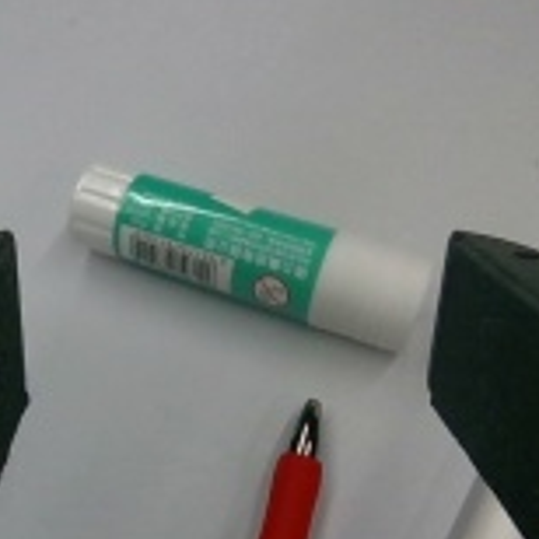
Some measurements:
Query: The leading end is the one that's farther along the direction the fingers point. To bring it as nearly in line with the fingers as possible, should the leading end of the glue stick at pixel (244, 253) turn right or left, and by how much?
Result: turn it right by 68 degrees
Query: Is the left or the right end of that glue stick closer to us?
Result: right
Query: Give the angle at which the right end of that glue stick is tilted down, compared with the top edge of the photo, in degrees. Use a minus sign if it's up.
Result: 17
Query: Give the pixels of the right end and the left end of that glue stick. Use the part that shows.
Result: (421, 307) and (72, 201)
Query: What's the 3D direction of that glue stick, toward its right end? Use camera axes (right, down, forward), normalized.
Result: x=0.94, y=0.29, z=-0.19
